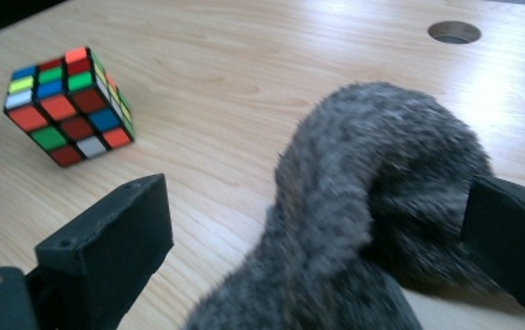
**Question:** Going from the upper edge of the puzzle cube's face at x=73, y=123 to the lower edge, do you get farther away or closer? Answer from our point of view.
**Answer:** Farther away

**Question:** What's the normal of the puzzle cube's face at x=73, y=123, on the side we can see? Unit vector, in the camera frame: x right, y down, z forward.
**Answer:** x=0.39, y=0.67, z=-0.63

